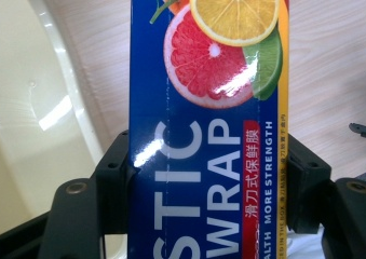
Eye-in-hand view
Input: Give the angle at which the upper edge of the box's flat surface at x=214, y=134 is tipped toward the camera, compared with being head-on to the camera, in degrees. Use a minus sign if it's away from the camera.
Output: 0
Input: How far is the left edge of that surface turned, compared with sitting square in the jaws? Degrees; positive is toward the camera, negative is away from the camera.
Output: 1
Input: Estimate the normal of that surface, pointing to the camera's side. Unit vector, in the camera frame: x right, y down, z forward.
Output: [0.04, -0.01, -1.00]
